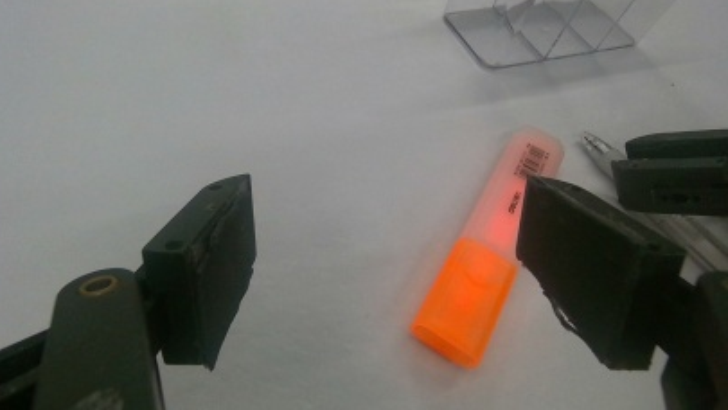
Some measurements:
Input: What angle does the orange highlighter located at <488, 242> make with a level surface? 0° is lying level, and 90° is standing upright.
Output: 0 degrees
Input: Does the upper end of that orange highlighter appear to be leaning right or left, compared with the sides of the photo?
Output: right
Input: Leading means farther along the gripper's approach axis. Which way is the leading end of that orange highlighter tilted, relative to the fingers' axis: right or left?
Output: right
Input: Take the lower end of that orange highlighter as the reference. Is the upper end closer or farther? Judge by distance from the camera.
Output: farther
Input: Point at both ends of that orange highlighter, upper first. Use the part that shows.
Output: <534, 128> and <443, 355>
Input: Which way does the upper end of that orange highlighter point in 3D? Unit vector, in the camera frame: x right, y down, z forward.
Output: x=0.47, y=-0.69, z=0.54
